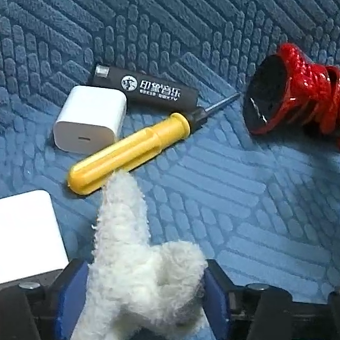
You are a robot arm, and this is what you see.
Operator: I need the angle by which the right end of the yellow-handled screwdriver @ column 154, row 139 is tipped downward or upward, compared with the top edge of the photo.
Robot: 27 deg upward
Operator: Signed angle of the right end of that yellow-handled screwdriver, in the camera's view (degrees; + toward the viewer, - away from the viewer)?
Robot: -37
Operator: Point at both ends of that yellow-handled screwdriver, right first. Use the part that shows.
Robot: column 241, row 96 and column 68, row 185
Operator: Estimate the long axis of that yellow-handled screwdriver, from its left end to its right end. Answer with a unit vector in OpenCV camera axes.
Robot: x=0.71, y=-0.42, z=0.57
